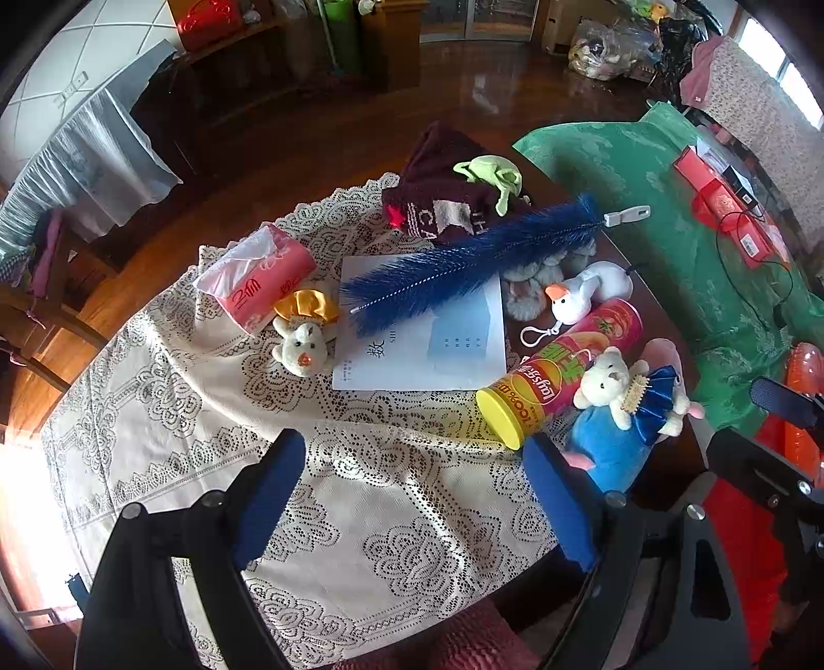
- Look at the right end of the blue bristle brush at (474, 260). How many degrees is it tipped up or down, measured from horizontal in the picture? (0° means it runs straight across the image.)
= Up by 22°
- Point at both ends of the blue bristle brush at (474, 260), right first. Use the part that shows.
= (602, 212) and (347, 315)
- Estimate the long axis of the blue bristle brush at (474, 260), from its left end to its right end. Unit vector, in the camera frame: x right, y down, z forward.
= x=0.91, y=-0.40, z=-0.02
